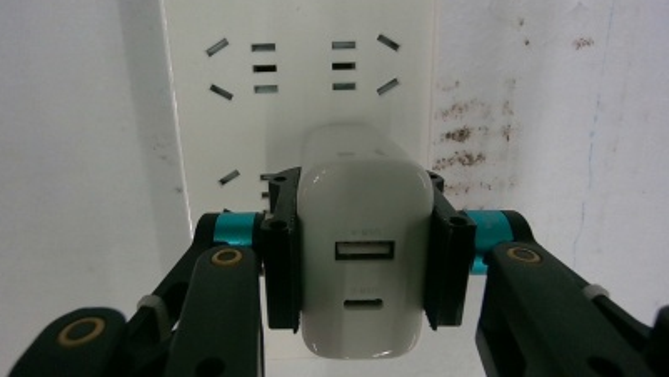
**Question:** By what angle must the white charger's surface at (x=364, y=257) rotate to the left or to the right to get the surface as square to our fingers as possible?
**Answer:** Turn it 1° to the left

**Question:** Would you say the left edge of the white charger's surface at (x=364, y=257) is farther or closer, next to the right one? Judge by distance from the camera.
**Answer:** Closer

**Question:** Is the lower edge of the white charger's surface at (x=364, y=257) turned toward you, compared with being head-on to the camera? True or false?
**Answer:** False

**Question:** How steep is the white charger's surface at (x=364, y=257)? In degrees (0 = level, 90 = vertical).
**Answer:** 2°

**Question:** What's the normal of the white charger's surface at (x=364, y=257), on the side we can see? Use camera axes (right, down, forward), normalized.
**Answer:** (0.07, 0.31, -0.95)

